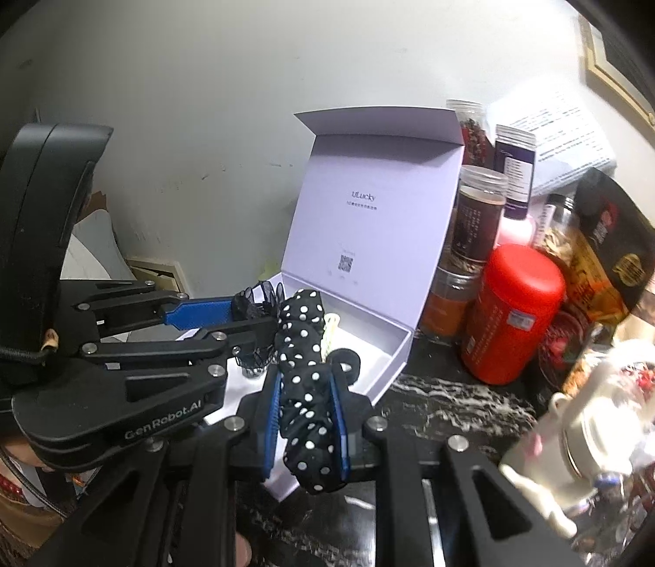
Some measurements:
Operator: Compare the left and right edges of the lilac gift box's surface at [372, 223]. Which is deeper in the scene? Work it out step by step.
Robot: Normal (right, down, forward): x=-0.59, y=0.00, z=-0.81
Result: the left edge
